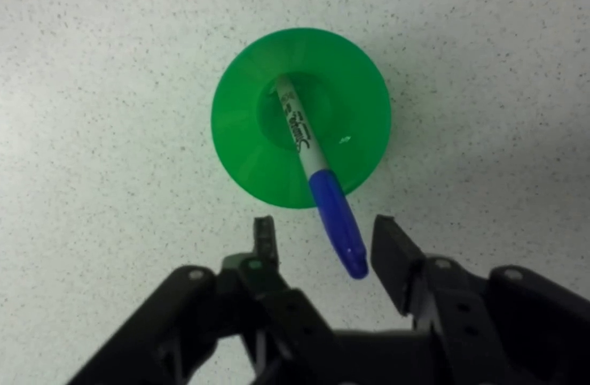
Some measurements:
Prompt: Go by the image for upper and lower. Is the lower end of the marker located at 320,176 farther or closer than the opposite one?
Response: closer

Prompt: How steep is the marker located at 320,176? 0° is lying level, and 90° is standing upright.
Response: 56°

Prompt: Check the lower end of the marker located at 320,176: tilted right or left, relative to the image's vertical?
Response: right

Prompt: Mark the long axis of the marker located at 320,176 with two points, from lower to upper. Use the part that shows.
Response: 362,278 and 279,76

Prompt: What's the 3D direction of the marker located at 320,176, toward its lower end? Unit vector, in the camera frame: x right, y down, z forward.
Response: x=0.24, y=0.71, z=-0.66

